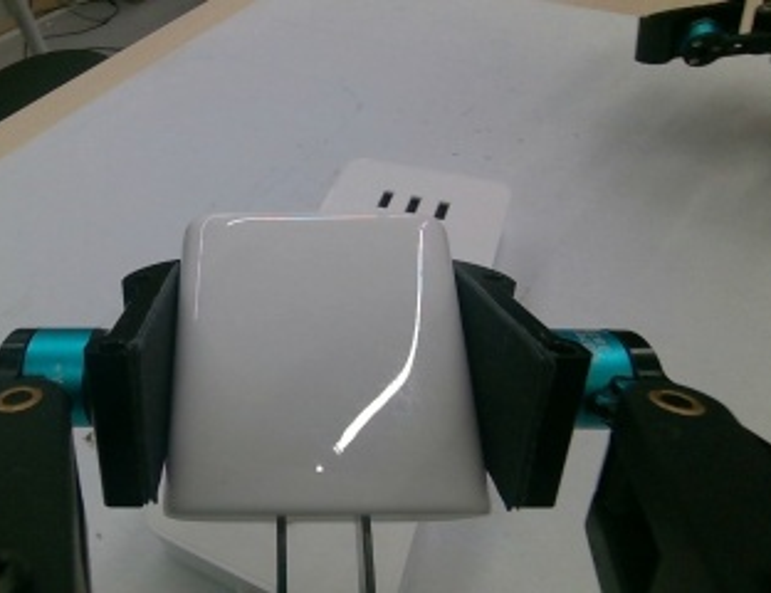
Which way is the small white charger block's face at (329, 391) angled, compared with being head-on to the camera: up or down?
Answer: up
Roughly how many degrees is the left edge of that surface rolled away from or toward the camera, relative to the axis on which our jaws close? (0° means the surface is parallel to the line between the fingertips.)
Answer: 3° away
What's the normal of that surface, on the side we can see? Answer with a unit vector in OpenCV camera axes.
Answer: (0.15, -0.33, -0.93)
